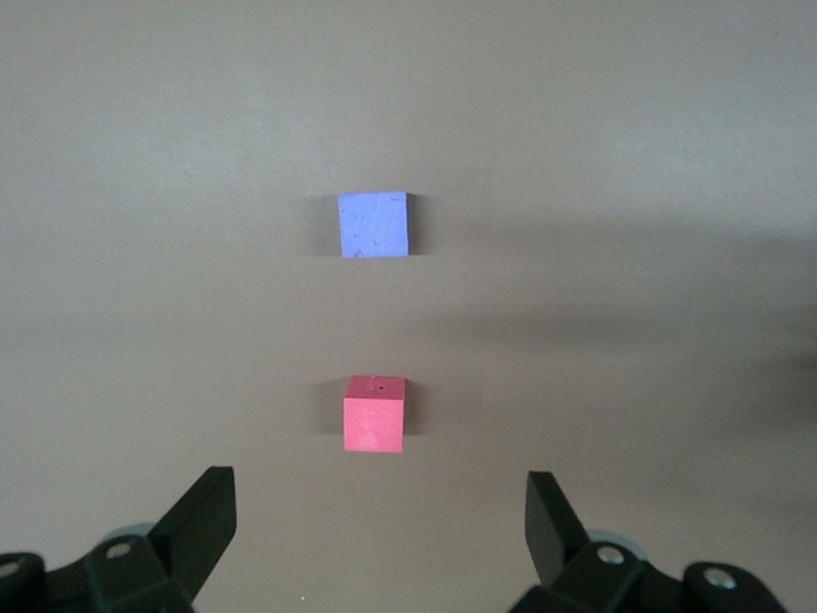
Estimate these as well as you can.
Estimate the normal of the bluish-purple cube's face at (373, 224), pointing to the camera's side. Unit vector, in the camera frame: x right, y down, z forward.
x=-0.01, y=0.25, z=-0.97
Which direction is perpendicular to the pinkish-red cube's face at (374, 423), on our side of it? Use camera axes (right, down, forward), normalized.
x=0.02, y=0.23, z=-0.97
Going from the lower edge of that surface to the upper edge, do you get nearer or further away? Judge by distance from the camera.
Nearer.
